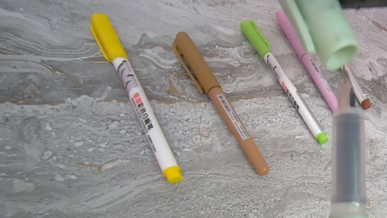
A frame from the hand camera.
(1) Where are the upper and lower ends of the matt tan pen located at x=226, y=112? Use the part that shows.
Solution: x=175, y=34 and x=266, y=173
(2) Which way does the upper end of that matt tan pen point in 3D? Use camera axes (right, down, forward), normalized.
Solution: x=-0.41, y=-0.72, z=0.56
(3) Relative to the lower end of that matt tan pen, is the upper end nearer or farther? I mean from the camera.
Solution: farther
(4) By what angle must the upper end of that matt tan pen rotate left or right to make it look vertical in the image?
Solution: turn it 33° right
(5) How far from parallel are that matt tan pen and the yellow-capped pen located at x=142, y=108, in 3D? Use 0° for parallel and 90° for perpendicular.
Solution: 5°
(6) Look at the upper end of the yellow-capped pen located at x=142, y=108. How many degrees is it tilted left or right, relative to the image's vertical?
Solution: 26° left
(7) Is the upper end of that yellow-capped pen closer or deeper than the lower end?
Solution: deeper
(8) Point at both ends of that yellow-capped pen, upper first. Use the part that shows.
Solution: x=96, y=13 and x=178, y=181
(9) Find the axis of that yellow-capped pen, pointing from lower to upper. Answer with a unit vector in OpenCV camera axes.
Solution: x=-0.33, y=-0.74, z=0.59
